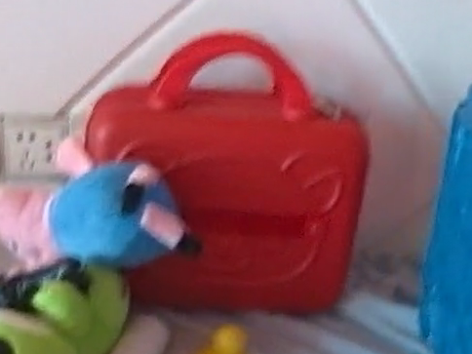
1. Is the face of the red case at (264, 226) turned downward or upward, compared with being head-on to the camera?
Down
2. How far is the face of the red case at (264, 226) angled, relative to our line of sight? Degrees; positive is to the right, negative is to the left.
8
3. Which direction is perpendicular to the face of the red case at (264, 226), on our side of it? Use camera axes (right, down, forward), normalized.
(0.08, 0.34, -0.94)
